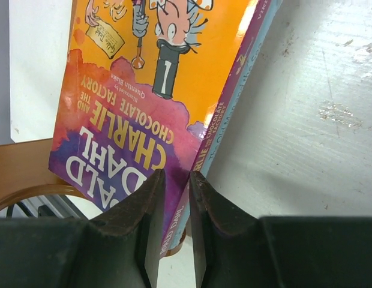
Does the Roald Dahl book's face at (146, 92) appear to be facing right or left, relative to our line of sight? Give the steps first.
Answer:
Normal (right, down, forward): x=-0.55, y=0.17, z=-0.82
Result: left
